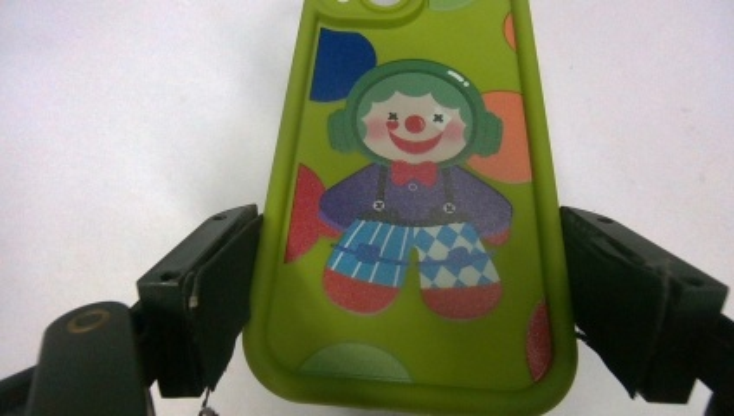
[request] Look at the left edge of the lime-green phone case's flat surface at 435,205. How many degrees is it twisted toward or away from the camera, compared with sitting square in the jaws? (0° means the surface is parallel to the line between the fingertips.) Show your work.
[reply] Normal (right, down, forward): (-0.06, -0.37, -0.93)
Line between the fingertips: (1.00, 0.01, 0.01)
Result: 4 degrees away
